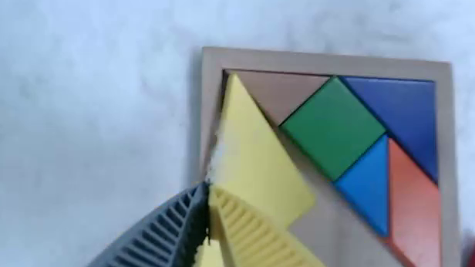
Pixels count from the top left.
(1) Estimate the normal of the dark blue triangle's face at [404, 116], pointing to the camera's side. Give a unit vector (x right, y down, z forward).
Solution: [0.16, -0.04, -0.99]
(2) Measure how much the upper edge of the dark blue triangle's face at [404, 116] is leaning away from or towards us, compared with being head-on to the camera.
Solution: away by 6 degrees
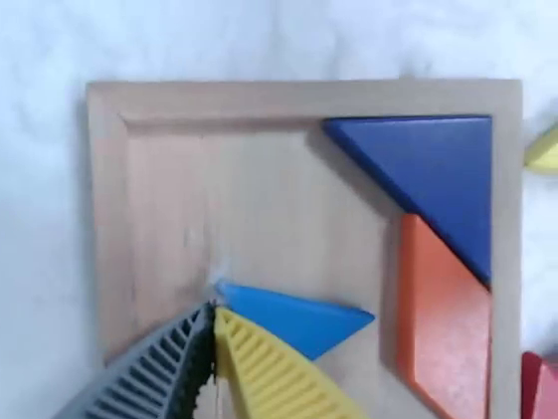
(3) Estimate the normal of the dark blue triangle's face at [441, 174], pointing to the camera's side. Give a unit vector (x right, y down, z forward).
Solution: [0.17, 0.07, -0.98]
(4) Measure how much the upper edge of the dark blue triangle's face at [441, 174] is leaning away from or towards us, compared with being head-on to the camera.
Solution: 0 degrees
